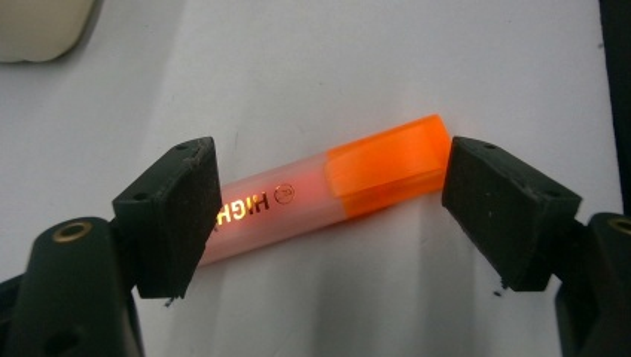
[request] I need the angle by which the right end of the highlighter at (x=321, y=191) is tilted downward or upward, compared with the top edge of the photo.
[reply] 20 deg upward
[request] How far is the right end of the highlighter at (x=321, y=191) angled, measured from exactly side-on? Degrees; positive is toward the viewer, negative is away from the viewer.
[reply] 5
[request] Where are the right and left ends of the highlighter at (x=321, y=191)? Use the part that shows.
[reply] (x=452, y=145) and (x=190, y=238)
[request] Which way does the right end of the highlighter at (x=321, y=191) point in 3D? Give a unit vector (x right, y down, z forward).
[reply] [0.94, -0.34, -0.08]
